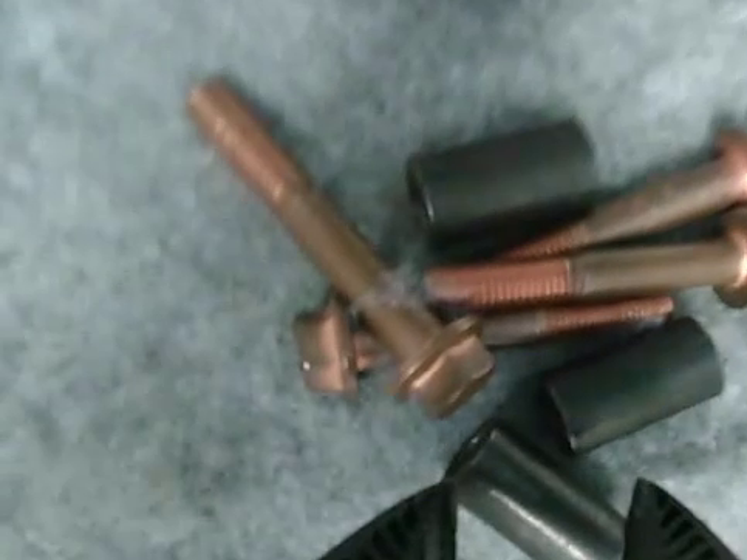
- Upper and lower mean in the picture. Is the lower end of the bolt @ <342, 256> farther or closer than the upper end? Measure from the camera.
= Closer
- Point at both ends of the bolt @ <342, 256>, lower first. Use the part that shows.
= <469, 397> and <193, 89>
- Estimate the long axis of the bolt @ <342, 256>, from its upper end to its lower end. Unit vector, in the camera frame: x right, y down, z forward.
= (0.61, 0.68, -0.40)
